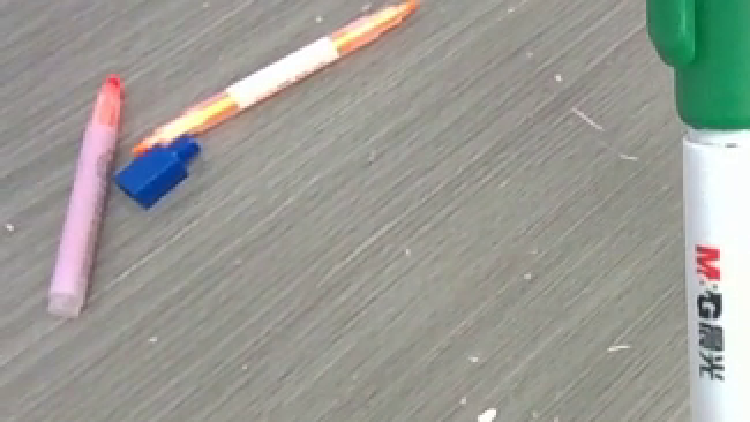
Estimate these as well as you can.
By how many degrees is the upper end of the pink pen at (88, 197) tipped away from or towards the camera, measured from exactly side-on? Away from the camera by 26 deg.
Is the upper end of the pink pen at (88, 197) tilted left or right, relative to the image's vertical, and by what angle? Right by 12 deg.
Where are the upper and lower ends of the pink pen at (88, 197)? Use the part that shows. (114, 76) and (62, 316)
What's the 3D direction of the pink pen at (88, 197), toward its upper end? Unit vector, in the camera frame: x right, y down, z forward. x=0.13, y=-0.87, z=0.47
